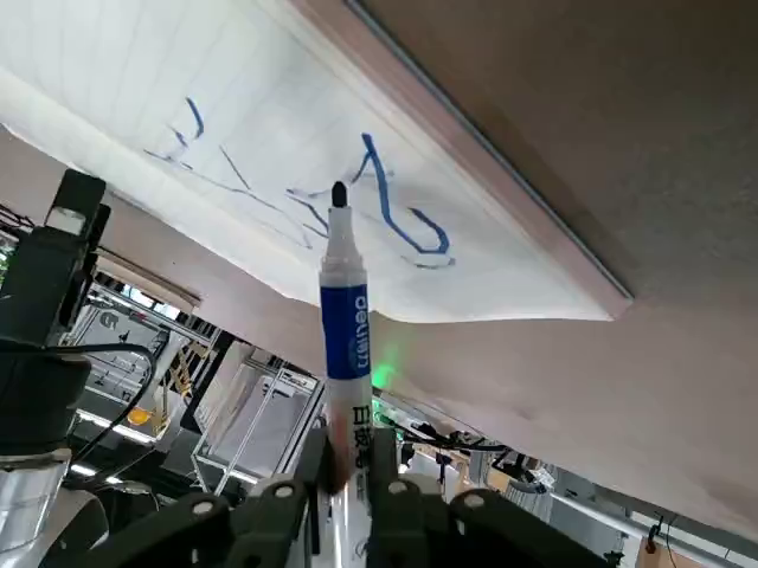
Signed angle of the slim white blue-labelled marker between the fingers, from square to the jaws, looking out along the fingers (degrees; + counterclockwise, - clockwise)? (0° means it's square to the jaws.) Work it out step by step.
Ends: lower (356, 565); upper (340, 182)
Axis, upper to lower (right, down, forward): x=0.02, y=0.98, z=0.18
Fingers: x=0.01, y=-0.11, z=0.99
Result: 1
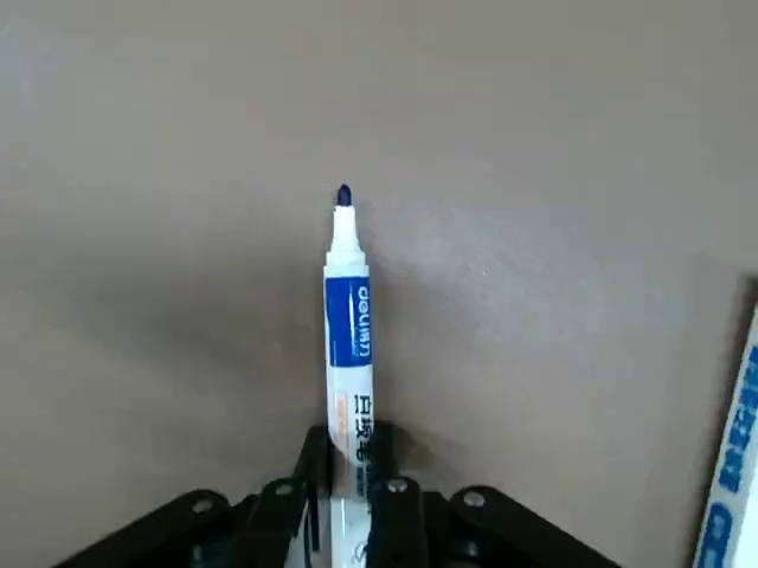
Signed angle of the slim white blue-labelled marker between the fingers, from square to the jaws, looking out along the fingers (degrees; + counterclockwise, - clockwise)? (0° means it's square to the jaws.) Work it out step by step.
Ends: upper (344, 185); lower (353, 567)
Axis, lower to upper (right, down, forward): x=-0.03, y=-1.00, z=0.03
Fingers: x=0.01, y=-0.11, z=0.99
Result: 1
